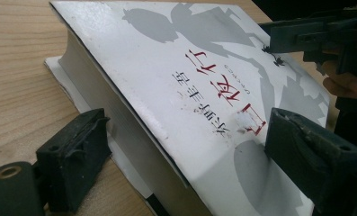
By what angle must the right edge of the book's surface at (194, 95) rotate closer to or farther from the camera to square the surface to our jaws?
turn it closer to the camera by 28 degrees
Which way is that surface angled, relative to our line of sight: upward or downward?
up
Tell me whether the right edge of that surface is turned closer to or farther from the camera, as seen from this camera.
farther
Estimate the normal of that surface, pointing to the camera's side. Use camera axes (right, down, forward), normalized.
x=0.51, y=-0.49, z=-0.70
